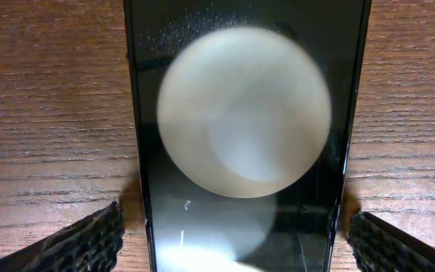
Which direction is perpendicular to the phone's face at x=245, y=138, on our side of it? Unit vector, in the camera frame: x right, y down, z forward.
x=-0.11, y=0.27, z=-0.96
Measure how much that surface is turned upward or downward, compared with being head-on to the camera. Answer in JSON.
{"direction": "down", "degrees": 16}
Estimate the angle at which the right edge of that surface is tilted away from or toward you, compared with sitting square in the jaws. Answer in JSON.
{"direction": "toward", "degrees": 1}
